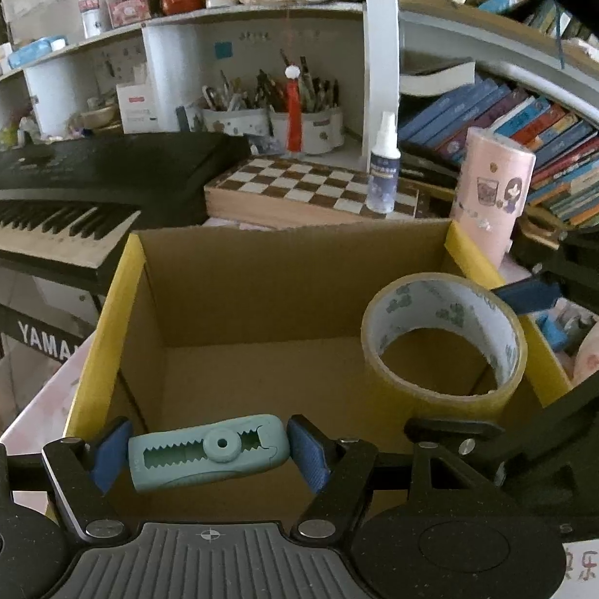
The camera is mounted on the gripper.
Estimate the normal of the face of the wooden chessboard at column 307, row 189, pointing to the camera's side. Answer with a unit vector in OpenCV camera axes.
(0.05, -0.75, -0.66)
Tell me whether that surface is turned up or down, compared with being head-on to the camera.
Up.
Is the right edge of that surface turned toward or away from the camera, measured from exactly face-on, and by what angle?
Away from the camera by 5 degrees.
